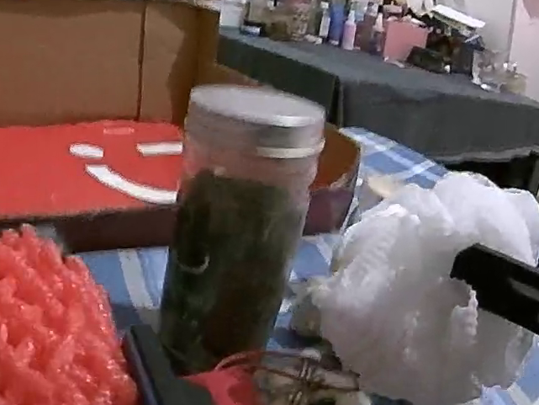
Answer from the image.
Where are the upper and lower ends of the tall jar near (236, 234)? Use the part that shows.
(265, 88) and (197, 379)
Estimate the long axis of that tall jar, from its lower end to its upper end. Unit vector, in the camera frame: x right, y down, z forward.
(0.22, -0.90, -0.37)
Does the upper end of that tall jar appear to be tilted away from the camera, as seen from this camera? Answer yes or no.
No.
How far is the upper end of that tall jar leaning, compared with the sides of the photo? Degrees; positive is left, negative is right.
-13
